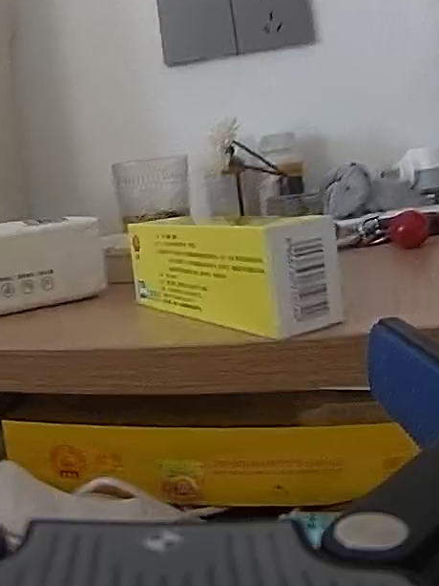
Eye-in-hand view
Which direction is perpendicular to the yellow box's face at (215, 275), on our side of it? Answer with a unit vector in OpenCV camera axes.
x=-0.86, y=0.19, z=-0.48
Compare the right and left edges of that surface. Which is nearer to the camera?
the right edge
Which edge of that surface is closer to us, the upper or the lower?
the upper edge
